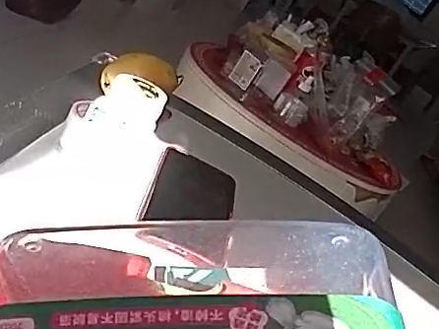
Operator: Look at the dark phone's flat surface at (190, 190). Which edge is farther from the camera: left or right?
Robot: Right
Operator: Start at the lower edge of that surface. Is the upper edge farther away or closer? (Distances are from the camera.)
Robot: Farther away
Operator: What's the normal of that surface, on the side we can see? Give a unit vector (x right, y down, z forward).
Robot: [0.48, -0.79, -0.39]
